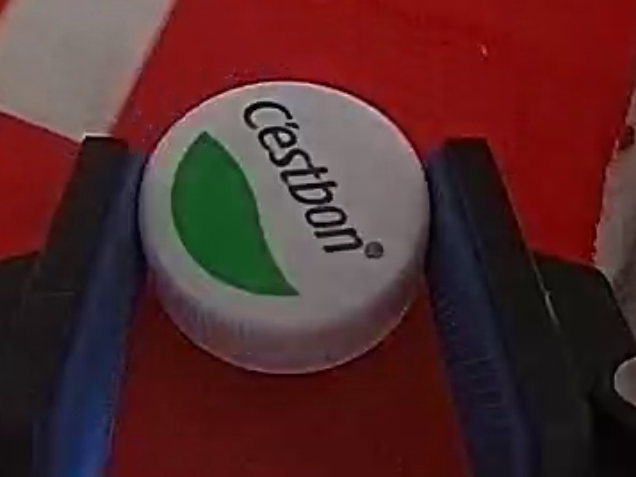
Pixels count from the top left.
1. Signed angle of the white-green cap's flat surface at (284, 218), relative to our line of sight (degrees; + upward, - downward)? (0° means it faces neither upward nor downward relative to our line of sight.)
22
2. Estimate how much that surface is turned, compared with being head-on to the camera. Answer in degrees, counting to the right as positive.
0
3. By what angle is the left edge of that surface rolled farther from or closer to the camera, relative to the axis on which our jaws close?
farther from the camera by 1°
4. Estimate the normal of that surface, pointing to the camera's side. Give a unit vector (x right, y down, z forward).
[0.03, -0.36, -0.93]
